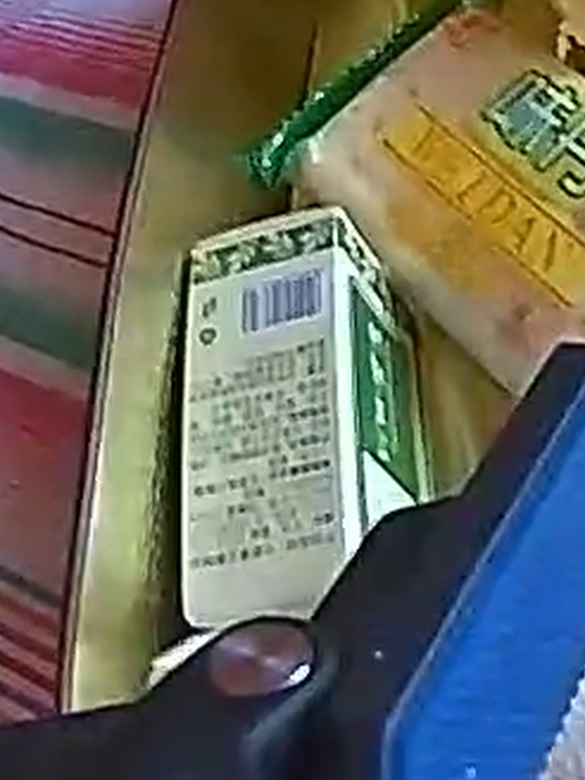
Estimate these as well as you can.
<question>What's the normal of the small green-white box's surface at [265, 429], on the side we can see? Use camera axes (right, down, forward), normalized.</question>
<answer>[-0.44, -0.47, -0.77]</answer>
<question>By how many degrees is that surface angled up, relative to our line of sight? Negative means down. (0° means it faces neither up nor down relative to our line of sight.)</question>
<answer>30</answer>
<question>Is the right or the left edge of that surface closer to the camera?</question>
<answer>Right.</answer>
